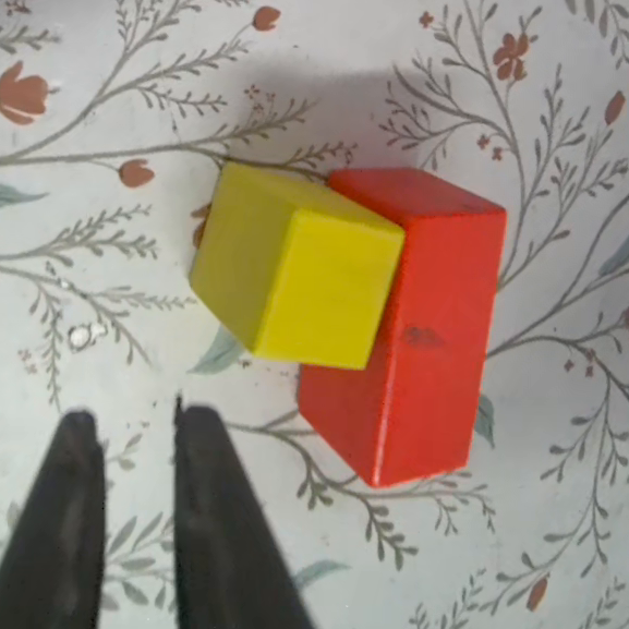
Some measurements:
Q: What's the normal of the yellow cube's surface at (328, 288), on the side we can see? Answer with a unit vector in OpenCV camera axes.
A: x=0.52, y=0.44, z=-0.73
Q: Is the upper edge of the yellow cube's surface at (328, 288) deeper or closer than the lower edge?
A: closer
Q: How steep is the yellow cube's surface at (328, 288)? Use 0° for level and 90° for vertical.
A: 3°
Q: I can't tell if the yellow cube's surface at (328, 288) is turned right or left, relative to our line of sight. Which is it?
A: right
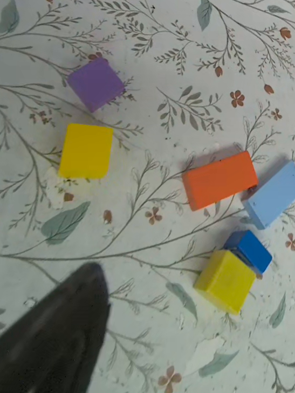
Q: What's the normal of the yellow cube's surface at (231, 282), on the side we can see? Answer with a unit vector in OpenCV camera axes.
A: x=0.22, y=-0.13, z=-0.97
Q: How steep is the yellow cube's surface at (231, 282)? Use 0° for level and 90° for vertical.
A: 1°
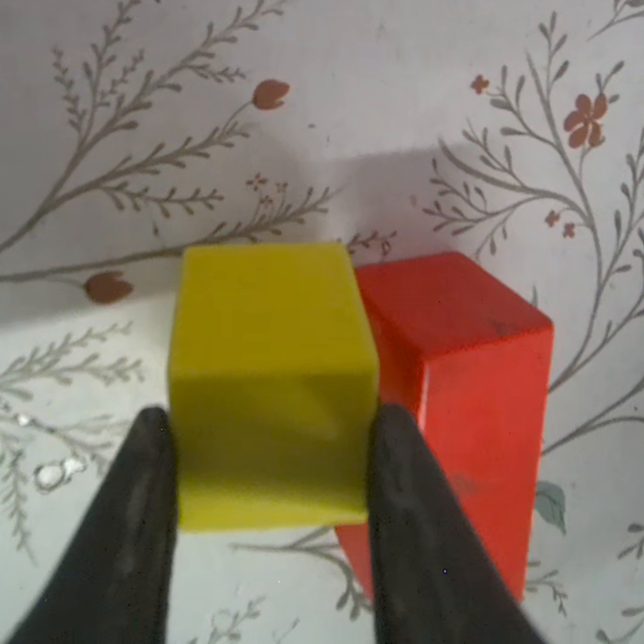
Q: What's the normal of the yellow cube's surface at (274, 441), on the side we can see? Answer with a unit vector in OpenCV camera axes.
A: x=0.11, y=0.55, z=-0.83
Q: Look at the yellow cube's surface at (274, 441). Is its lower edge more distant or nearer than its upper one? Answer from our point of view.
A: more distant
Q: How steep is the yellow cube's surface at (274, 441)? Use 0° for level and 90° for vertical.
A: 17°
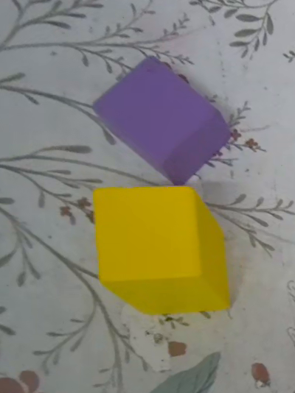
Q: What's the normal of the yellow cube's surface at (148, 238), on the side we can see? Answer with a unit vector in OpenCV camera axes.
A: x=-0.38, y=-0.45, z=-0.81
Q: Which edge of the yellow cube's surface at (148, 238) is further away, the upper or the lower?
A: upper
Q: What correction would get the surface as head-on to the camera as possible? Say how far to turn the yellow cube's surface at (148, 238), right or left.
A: turn it right by 25°
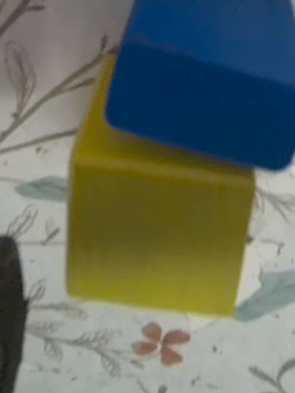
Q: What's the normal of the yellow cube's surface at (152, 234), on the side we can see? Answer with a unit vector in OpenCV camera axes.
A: x=-0.11, y=0.68, z=-0.72
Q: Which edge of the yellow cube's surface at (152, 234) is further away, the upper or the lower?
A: lower
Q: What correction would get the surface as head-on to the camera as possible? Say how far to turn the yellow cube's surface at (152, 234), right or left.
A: turn it right by 8°
